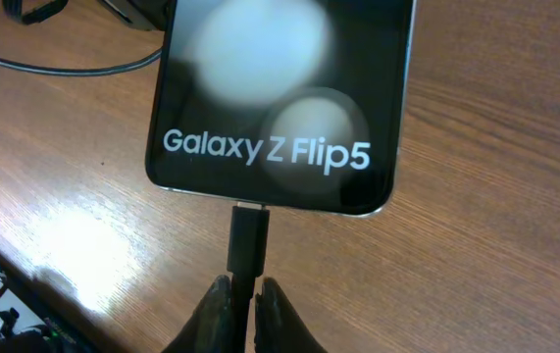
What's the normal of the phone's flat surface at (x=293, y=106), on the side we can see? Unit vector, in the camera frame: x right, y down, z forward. [-0.16, -0.13, -0.98]
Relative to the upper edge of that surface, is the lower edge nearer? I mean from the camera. Yes
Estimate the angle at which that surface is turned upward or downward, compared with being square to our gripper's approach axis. 32° up
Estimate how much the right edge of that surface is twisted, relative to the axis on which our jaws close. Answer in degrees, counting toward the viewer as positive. 14
